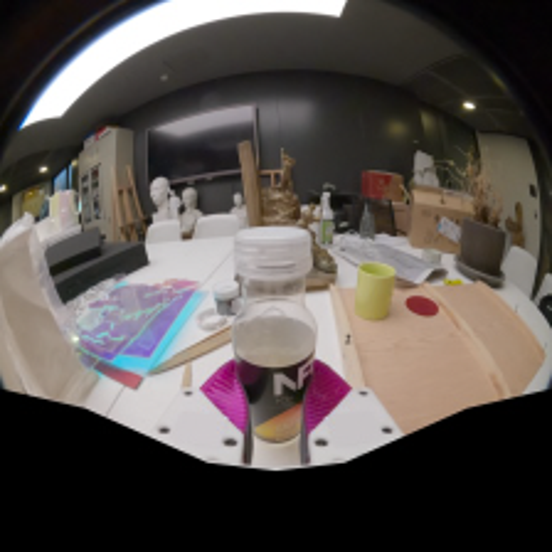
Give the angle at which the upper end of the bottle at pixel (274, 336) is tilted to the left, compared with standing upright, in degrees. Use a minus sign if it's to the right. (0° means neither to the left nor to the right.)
-4

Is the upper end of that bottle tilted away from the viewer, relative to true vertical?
yes

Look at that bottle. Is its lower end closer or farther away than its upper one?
farther away

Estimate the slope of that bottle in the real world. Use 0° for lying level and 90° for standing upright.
78 deg

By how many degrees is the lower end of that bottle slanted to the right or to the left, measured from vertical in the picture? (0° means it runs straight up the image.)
0 deg

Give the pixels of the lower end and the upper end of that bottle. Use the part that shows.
(273, 442) and (275, 227)

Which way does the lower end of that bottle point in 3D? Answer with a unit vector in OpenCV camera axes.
x=-0.01, y=0.98, z=0.19

